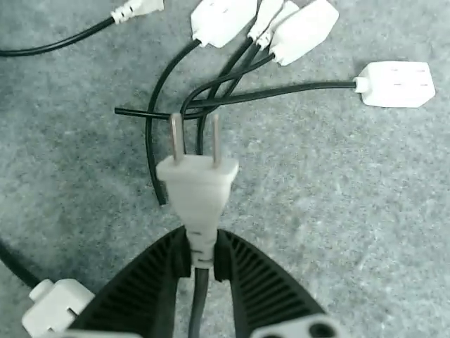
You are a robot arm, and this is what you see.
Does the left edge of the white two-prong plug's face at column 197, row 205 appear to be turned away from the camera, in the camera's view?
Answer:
Yes
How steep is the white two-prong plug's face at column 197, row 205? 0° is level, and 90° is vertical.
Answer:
58°
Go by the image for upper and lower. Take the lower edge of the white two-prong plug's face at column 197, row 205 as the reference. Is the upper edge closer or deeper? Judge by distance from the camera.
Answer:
Closer
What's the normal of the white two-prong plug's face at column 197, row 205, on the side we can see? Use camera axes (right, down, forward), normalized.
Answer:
[-0.10, 0.66, -0.75]
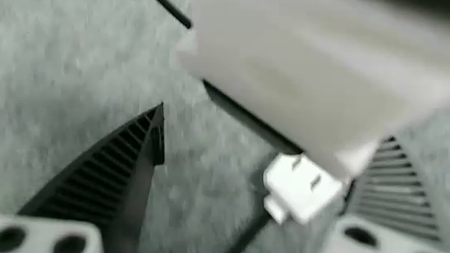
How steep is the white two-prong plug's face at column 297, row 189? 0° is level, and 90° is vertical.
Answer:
1°
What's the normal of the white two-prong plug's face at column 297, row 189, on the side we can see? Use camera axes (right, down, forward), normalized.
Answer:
[-0.20, -0.27, -0.94]
